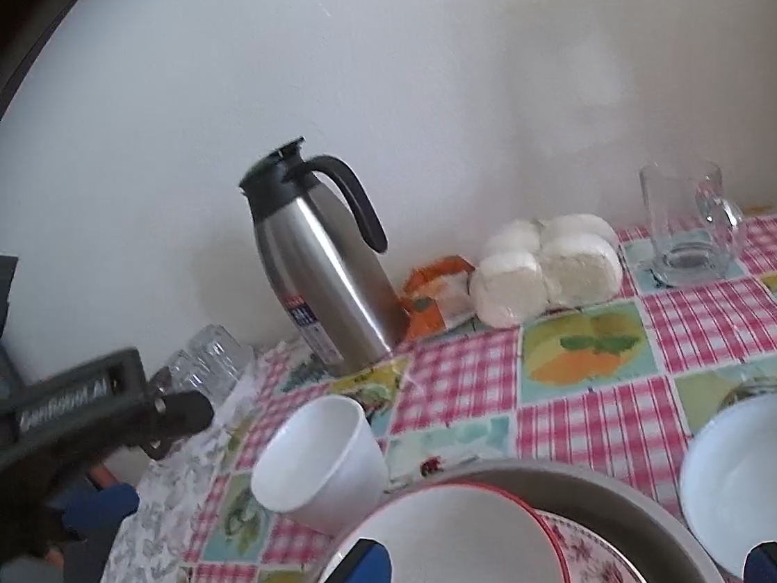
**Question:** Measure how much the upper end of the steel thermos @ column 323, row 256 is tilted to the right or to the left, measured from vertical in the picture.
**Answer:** 25 deg left

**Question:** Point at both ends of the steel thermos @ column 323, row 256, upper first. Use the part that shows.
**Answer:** column 278, row 147 and column 378, row 363

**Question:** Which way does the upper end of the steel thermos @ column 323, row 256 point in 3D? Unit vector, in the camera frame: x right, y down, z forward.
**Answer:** [-0.43, -0.88, -0.22]

